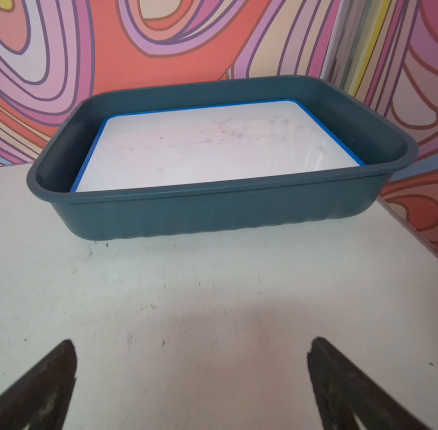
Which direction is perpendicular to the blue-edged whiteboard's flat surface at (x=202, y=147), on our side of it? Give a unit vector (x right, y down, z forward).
[0.02, -0.73, -0.69]

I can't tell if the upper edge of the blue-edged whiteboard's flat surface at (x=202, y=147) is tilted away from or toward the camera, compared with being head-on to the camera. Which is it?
Away from the camera.

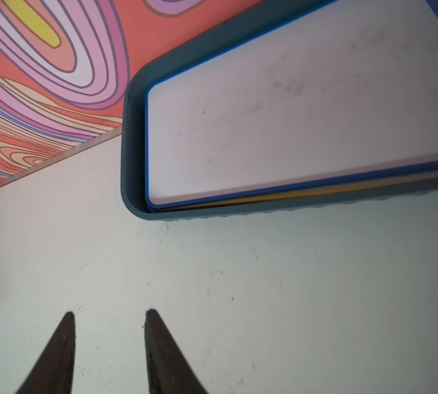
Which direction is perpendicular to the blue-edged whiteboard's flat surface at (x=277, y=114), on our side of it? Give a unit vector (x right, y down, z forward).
[-0.14, -0.31, -0.94]

